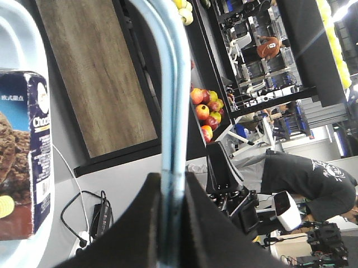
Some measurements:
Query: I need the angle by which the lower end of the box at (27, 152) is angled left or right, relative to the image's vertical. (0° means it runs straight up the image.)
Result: 0°
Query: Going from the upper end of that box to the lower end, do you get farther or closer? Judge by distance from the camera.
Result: farther
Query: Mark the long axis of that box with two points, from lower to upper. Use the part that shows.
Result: (28, 237) and (26, 71)
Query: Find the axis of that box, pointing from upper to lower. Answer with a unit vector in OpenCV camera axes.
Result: [-0.04, 0.99, 0.12]
